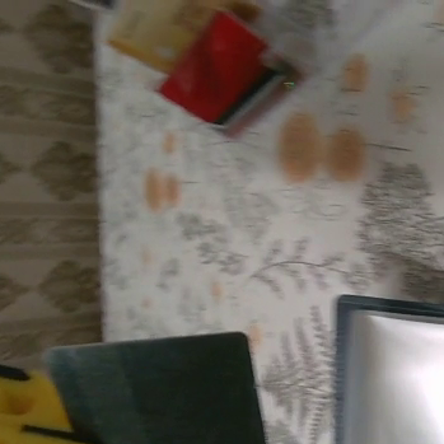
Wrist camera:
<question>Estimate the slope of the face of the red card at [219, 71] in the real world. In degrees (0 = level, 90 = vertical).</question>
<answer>61°</answer>
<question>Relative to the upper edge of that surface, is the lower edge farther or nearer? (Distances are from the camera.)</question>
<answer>Farther</answer>
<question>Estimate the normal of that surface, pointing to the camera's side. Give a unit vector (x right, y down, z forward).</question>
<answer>[-0.27, 0.83, -0.48]</answer>
